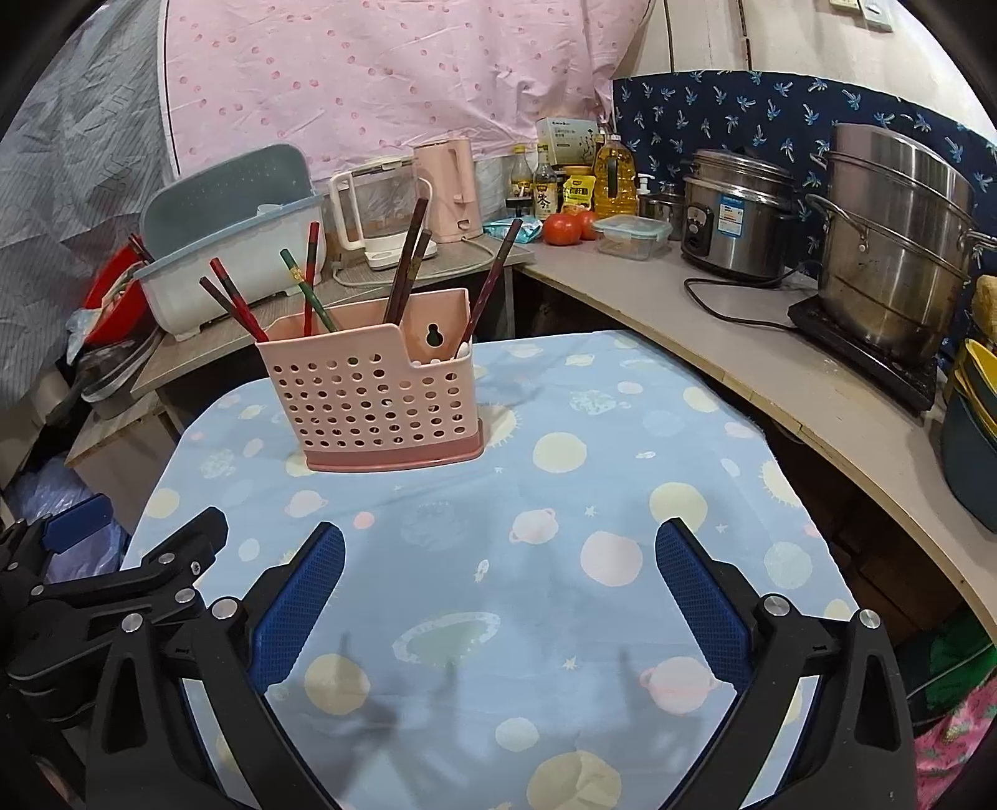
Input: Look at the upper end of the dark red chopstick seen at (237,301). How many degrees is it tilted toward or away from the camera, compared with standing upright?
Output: Away by 11 degrees.
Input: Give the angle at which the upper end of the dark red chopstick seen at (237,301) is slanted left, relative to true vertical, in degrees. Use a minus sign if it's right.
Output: 13
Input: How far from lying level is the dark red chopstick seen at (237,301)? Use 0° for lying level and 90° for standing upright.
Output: 73 degrees.
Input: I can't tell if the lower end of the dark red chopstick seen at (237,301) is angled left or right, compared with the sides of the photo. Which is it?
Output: Right.
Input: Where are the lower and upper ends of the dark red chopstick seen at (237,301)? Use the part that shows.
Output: (264,343) and (213,258)
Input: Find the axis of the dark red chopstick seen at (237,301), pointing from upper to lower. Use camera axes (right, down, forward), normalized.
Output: x=0.35, y=0.75, z=0.56
